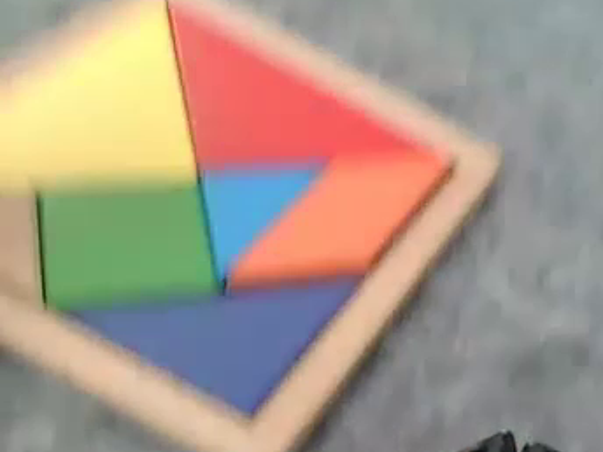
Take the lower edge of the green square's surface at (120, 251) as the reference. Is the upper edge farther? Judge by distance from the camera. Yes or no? yes
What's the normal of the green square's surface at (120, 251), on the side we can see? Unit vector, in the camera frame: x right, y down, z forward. x=0.02, y=-0.56, z=-0.83
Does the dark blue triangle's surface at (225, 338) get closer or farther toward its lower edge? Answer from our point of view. closer
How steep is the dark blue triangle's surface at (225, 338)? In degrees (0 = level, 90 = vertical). 1 degree
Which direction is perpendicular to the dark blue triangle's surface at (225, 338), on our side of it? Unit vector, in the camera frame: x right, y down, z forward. x=0.02, y=-0.57, z=-0.82
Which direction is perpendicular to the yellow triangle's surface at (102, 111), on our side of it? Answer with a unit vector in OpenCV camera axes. x=0.02, y=-0.55, z=-0.83
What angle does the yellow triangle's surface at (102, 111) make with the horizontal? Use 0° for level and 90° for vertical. 1 degree
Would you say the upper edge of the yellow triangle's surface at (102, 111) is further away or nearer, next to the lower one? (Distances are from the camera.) further away
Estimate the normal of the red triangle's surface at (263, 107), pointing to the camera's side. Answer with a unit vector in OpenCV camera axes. x=0.04, y=-0.55, z=-0.83
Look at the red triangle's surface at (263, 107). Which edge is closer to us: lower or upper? the lower edge
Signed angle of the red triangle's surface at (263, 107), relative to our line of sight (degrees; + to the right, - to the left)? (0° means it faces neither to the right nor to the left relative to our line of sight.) 2
